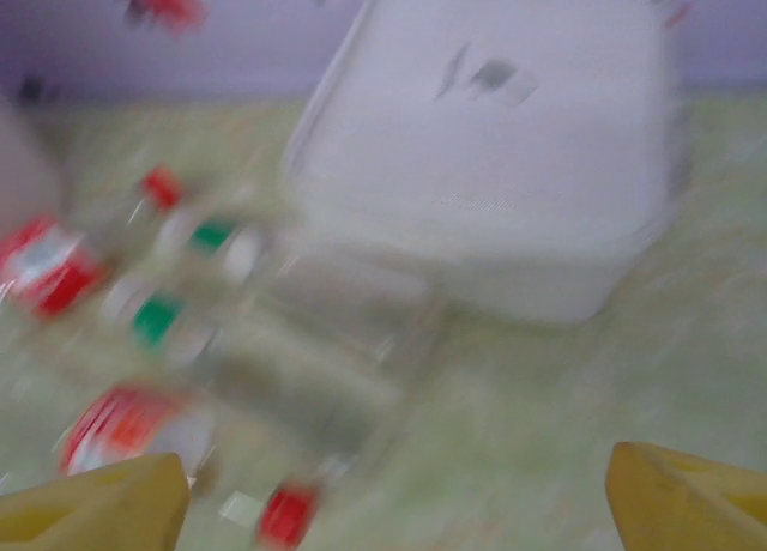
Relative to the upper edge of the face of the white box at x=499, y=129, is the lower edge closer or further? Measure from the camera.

closer

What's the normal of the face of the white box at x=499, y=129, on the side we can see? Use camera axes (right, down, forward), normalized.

[-0.11, -0.52, -0.85]

